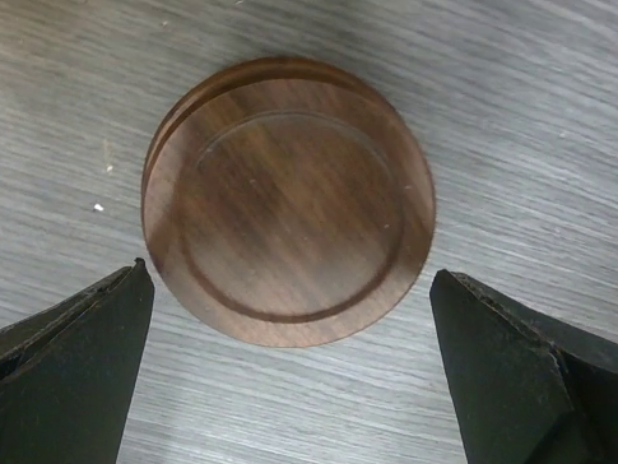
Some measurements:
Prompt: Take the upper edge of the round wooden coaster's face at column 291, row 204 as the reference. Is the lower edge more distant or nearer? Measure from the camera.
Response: more distant

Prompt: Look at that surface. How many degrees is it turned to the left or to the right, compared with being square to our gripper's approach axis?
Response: to the right by 1°

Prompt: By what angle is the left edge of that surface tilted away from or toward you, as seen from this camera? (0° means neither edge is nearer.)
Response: 0°

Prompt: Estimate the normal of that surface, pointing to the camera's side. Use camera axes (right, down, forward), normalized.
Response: [0.03, 0.39, -0.92]

